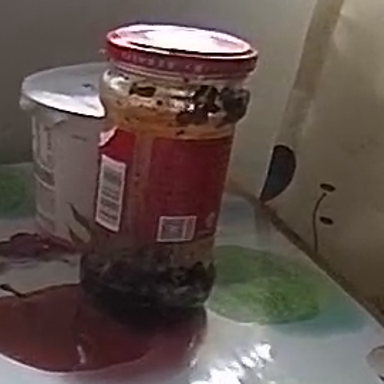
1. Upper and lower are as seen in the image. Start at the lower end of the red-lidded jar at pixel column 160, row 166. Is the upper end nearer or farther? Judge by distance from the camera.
nearer
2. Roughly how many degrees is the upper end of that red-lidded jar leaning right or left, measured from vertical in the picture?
10 degrees right
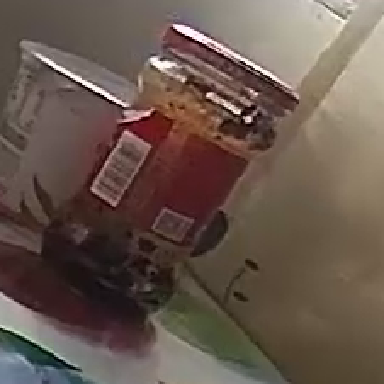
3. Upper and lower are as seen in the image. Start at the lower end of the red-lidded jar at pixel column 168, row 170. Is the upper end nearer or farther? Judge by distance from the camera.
nearer
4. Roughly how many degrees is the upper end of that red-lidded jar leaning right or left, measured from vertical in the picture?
32 degrees right
